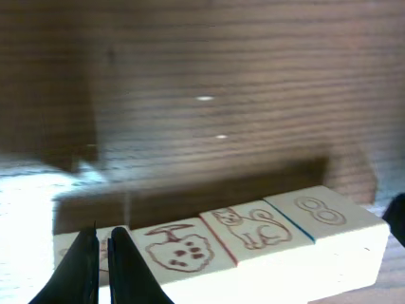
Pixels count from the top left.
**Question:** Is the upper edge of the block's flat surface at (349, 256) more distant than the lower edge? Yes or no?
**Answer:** no

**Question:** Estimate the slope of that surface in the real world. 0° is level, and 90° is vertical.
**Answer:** 1 degree

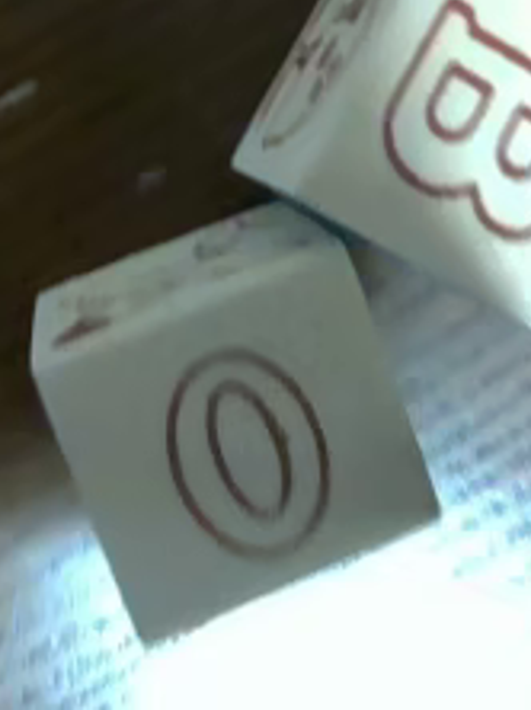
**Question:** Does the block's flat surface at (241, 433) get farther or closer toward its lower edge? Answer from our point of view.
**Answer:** farther

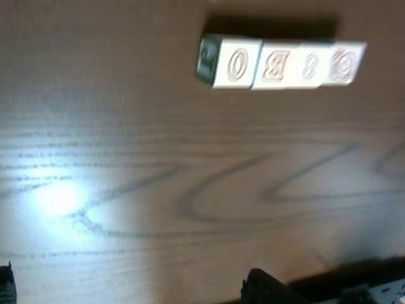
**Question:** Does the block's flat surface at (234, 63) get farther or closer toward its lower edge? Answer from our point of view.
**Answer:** farther

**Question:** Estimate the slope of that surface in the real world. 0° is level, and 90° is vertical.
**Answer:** 1 degree

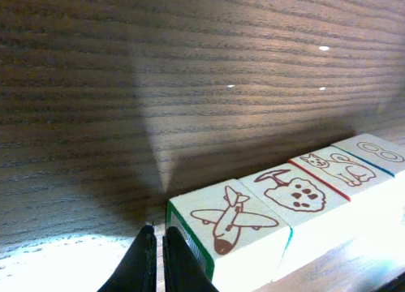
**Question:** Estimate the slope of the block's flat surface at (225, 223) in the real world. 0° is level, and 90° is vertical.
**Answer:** 88 degrees

